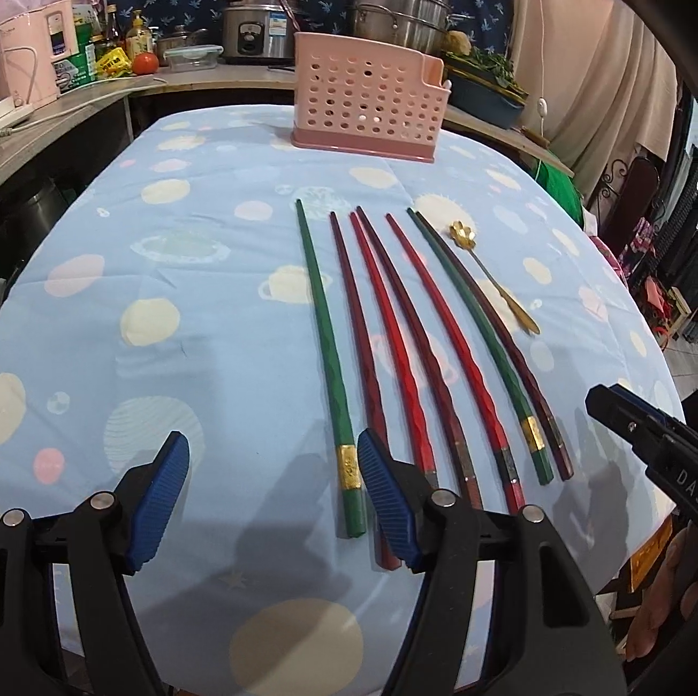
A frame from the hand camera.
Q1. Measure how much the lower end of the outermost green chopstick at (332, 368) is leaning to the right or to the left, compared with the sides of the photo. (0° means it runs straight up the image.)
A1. Right by 10°.

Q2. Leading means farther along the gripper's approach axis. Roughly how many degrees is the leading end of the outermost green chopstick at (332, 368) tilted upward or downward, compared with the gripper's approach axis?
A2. Up by 39°.

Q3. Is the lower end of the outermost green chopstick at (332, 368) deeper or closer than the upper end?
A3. Closer.

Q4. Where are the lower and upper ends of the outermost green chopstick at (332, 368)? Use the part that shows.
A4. (356, 538) and (297, 199)

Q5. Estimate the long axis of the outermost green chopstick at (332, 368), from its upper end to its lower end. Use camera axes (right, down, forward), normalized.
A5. (0.18, 0.82, -0.55)

